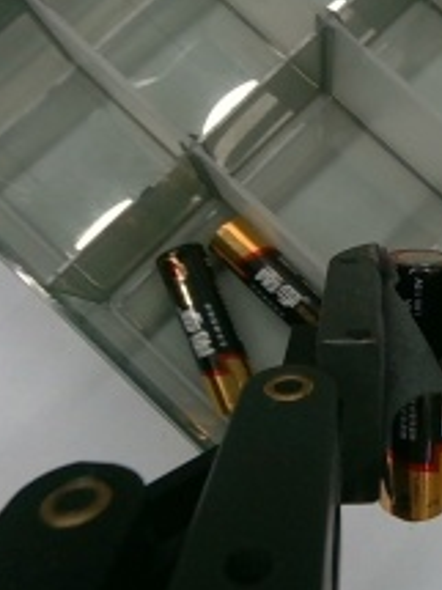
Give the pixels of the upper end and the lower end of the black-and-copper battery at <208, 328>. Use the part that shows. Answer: <176, 247> and <240, 408>
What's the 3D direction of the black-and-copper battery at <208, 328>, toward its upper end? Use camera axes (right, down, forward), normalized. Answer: (-0.36, -0.92, 0.18)
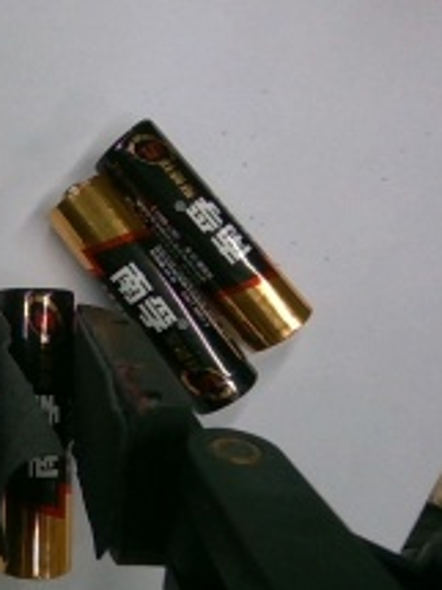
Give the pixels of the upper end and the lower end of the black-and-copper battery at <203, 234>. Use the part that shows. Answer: <120, 137> and <289, 335>
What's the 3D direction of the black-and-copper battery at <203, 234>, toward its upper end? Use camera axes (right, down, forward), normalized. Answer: (-0.61, -0.77, -0.18)
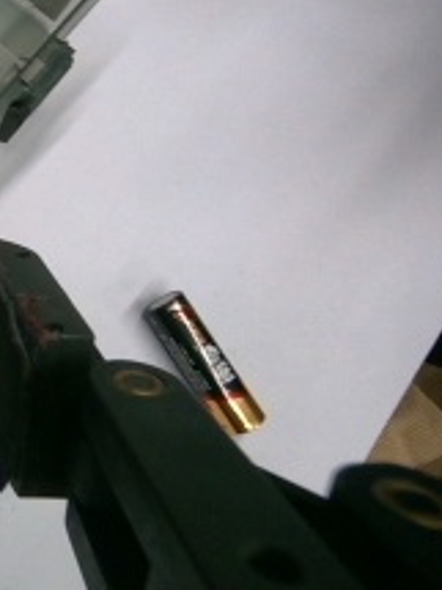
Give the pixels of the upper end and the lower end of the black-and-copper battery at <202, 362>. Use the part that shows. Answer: <158, 298> and <249, 431>
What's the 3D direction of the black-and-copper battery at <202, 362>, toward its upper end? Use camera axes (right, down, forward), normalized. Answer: (-0.50, -0.83, -0.23)
